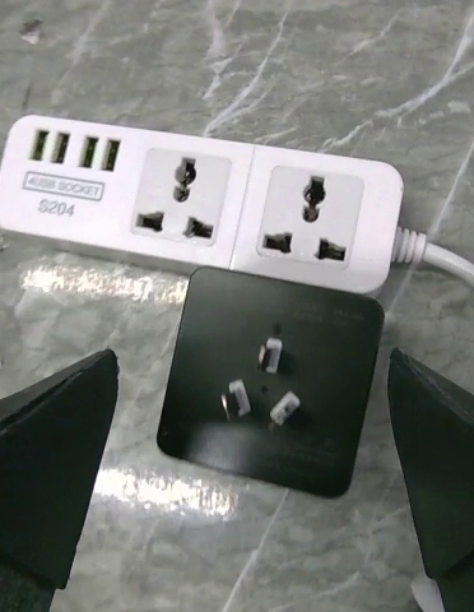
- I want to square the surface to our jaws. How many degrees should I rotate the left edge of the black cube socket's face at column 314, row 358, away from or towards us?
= turn it 8 deg towards us
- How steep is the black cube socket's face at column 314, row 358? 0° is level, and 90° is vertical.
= 1 deg
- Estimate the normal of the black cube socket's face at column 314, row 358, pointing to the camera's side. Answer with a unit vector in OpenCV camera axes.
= [-0.20, -0.11, -0.97]
